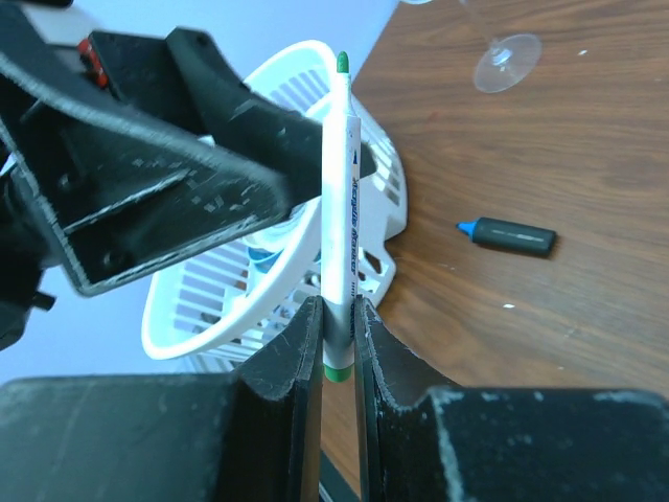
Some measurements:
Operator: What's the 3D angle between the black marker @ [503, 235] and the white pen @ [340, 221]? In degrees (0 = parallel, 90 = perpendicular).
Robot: 84°
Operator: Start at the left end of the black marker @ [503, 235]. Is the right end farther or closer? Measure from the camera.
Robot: Closer
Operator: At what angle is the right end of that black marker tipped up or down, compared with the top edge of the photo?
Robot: Down by 12°
